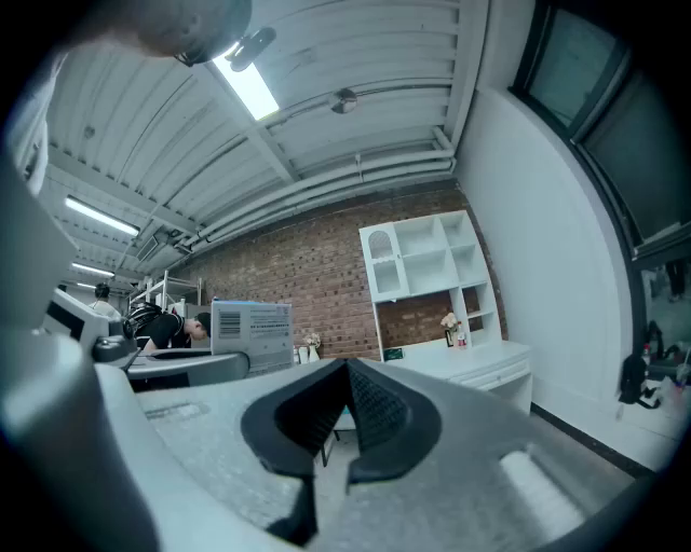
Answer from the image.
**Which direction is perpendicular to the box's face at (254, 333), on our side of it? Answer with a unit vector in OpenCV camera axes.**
x=0.72, y=-0.10, z=-0.69

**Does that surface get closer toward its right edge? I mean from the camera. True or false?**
false

